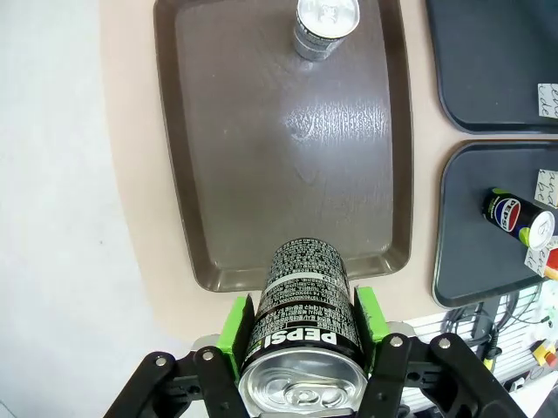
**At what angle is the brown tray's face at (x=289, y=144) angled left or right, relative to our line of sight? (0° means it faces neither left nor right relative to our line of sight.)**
3 degrees right

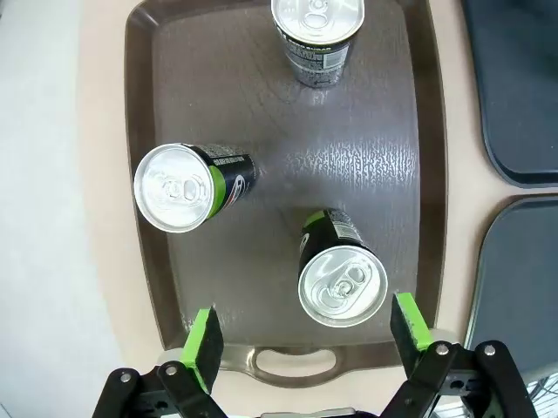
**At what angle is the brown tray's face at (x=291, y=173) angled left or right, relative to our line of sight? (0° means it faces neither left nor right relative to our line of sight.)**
4 degrees left

